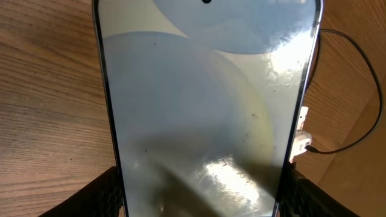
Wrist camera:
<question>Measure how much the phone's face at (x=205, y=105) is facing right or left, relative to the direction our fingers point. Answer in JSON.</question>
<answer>{"direction": "none", "degrees": 0}</answer>
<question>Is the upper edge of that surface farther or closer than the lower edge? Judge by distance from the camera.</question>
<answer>closer</answer>
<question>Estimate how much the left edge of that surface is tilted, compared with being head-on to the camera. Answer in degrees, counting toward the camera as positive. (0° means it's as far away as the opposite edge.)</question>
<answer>3</answer>
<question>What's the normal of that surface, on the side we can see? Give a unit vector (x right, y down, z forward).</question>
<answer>x=0.00, y=0.34, z=-0.94</answer>
